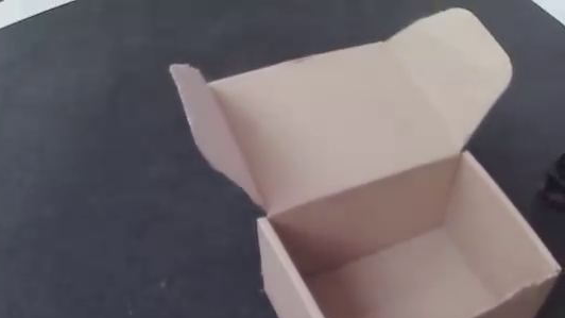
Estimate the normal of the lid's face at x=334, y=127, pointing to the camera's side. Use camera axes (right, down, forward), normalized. [0.08, -0.57, -0.82]
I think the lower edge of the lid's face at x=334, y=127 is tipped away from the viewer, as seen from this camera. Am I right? No
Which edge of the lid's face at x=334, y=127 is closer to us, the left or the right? Left
